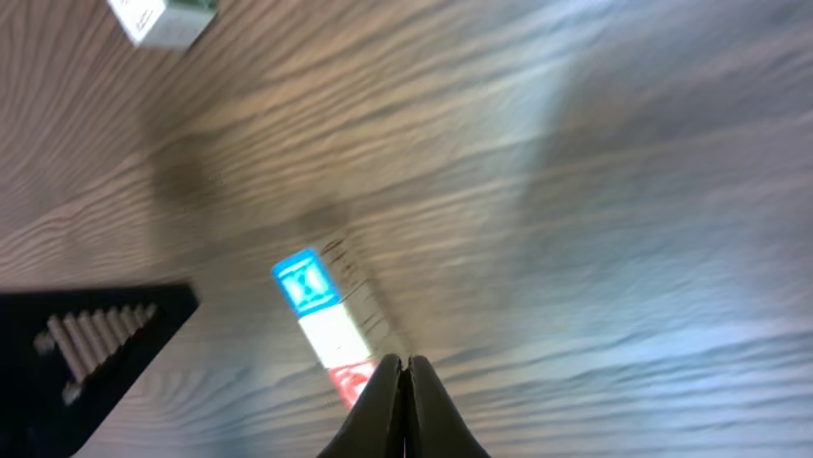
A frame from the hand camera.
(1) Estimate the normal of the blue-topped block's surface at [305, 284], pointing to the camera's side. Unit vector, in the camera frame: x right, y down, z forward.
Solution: (-0.40, 0.33, -0.85)
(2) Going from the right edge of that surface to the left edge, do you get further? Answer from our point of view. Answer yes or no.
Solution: Yes
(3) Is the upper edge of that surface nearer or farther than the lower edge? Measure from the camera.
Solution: Nearer
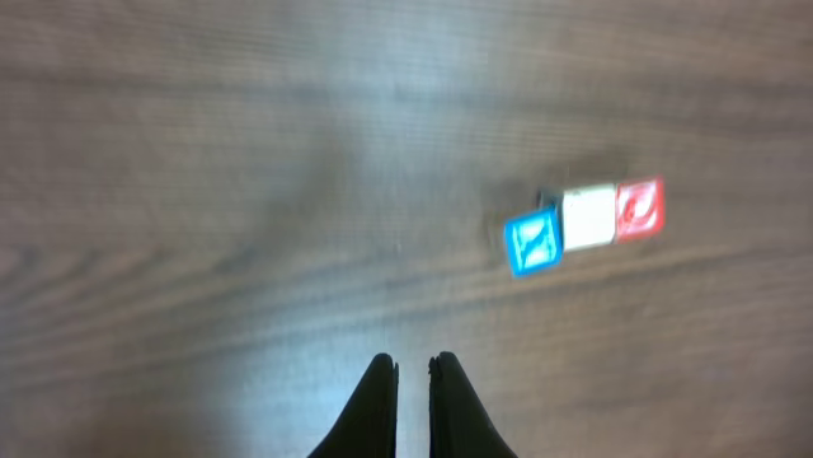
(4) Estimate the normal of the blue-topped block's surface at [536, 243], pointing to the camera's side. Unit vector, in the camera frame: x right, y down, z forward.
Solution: (0.11, 0.28, -0.95)
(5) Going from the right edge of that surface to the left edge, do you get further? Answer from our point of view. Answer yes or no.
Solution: No
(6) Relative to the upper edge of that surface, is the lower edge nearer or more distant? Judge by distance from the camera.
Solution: More distant
